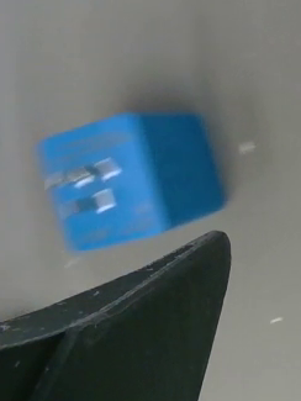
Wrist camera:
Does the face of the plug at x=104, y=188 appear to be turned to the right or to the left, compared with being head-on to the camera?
Left

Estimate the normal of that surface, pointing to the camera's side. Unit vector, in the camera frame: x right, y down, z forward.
[-0.60, 0.18, -0.78]

